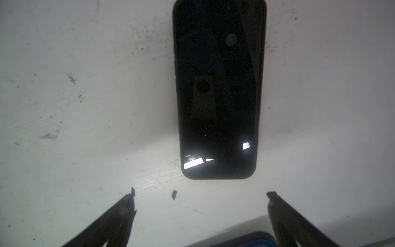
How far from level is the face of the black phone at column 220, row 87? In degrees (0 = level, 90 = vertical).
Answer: 1°
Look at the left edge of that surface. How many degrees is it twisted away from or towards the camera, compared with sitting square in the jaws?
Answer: 0°
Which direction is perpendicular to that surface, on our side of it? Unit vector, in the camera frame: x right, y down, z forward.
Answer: [-0.02, 0.23, -0.97]
